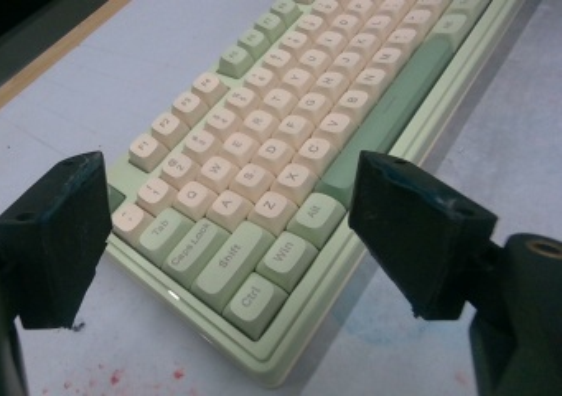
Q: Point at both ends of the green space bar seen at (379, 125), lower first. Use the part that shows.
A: (322, 195) and (448, 41)
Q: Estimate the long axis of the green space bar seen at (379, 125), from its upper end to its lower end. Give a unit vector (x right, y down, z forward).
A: (-0.59, 0.70, -0.40)
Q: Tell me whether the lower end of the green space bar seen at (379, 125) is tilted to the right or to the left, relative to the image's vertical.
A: Left.
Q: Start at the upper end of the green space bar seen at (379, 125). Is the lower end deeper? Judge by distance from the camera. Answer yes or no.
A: No.
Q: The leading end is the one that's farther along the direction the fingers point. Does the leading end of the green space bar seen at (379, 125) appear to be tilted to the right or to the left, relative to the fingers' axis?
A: Right.
